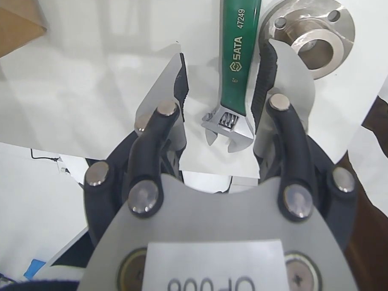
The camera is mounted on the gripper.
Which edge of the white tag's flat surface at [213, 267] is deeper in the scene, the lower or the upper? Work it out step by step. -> Normal (right, down, forward): [-0.09, -0.59, -0.81]
Result: The upper edge.
